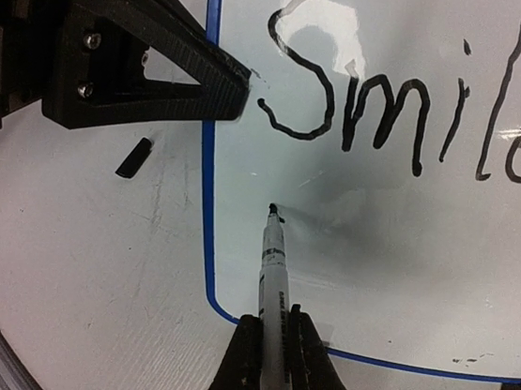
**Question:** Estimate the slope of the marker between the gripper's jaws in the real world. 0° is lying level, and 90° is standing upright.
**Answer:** 31°

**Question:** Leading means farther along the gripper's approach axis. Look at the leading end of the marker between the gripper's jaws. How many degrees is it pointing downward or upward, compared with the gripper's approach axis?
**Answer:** 3° up

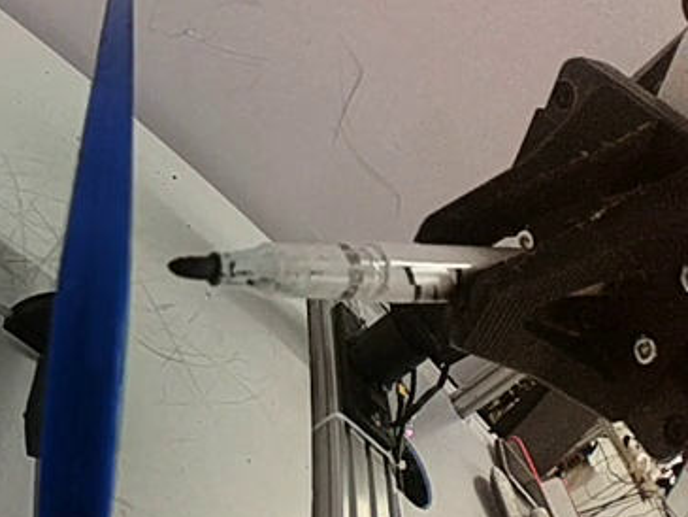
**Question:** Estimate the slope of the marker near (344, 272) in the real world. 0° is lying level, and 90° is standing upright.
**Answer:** 27°

